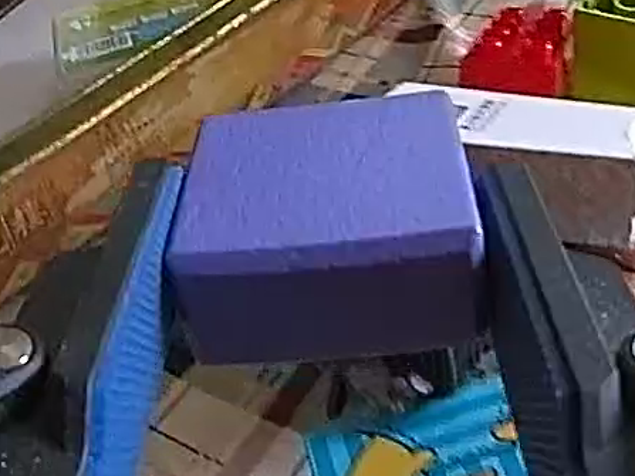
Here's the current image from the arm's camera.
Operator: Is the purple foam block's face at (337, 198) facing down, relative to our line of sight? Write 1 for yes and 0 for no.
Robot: 0
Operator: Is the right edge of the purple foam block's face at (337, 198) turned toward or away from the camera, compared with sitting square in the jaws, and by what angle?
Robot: 7 degrees toward the camera.
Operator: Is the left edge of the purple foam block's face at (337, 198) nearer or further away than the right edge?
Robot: Further away.
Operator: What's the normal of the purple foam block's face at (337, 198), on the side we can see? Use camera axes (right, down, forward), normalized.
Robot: [-0.12, -0.74, -0.66]
